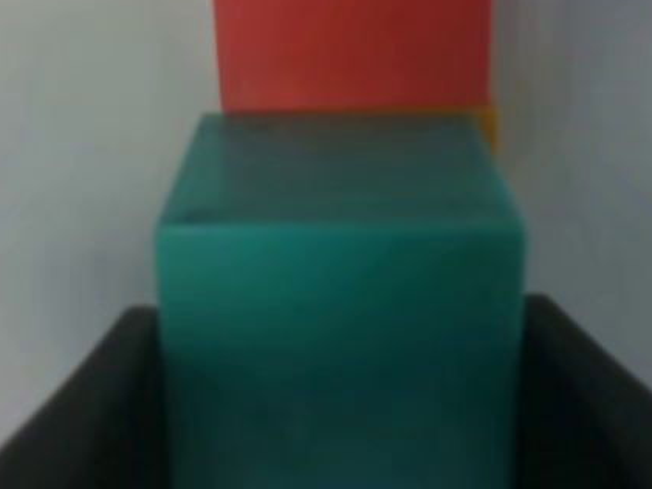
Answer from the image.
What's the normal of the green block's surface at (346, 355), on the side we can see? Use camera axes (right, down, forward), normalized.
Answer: x=0.06, y=0.41, z=-0.91
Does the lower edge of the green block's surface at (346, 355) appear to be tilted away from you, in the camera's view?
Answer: Yes.
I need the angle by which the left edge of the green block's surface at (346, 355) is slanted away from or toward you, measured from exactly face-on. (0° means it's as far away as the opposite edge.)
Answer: Toward by 5°.
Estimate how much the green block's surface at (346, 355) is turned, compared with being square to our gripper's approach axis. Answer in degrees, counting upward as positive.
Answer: 6
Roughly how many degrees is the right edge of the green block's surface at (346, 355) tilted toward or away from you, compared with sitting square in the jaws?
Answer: 0°.
